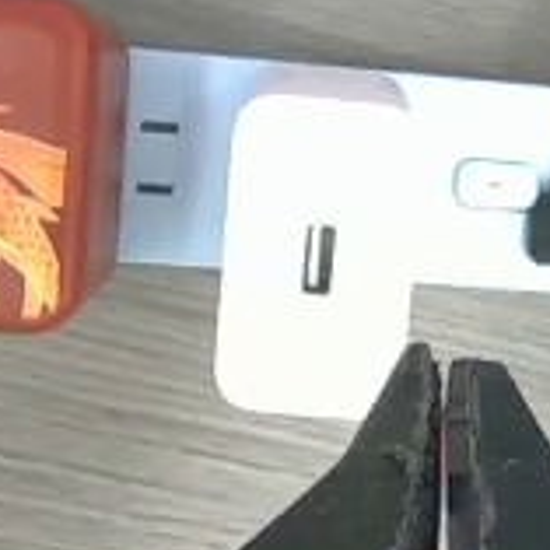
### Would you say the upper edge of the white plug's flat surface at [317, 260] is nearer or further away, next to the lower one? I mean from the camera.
nearer

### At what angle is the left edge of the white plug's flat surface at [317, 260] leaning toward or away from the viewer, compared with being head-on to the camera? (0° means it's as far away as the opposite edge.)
2° away from the viewer

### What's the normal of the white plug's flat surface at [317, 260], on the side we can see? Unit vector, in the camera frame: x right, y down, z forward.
[-0.06, 0.19, -0.98]

